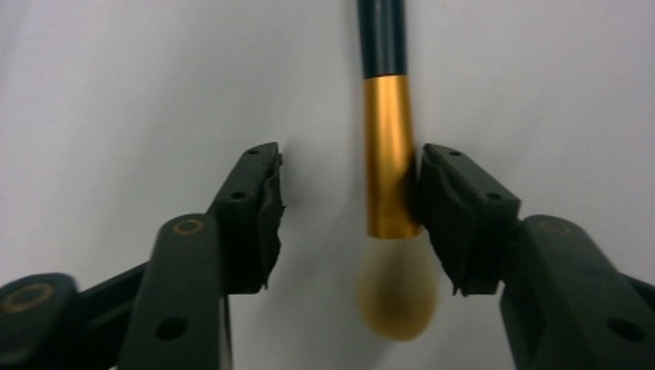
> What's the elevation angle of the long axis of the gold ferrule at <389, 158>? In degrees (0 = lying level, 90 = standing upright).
2°.
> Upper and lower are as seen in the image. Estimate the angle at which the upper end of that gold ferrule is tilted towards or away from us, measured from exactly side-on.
5° towards.
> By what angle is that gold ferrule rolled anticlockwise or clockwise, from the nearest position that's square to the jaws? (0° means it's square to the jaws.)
4° anticlockwise.
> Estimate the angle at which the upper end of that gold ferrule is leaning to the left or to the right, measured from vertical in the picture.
2° left.
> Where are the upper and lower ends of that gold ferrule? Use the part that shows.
<386, 76> and <392, 238>
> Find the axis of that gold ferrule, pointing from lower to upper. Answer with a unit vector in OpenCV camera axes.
(-0.06, -0.99, -0.16)
